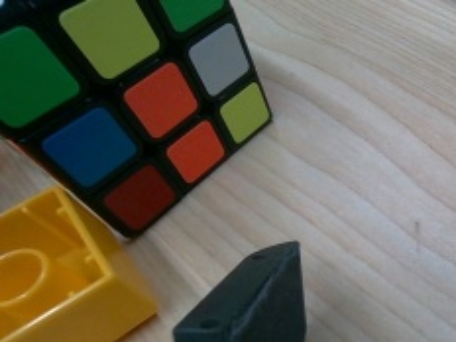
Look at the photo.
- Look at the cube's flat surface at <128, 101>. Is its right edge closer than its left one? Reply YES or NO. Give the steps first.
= Normal (right, down, forward): x=0.63, y=0.39, z=-0.67
Result: NO
